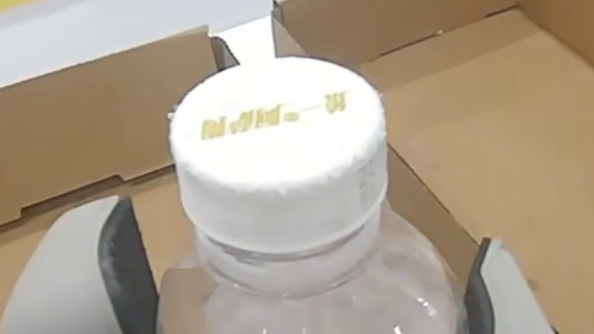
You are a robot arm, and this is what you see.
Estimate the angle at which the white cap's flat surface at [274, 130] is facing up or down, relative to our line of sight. up by 49 degrees
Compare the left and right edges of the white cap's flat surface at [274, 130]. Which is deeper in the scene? the left edge
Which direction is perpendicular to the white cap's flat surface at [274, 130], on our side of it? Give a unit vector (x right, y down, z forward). (-0.10, -0.71, -0.70)
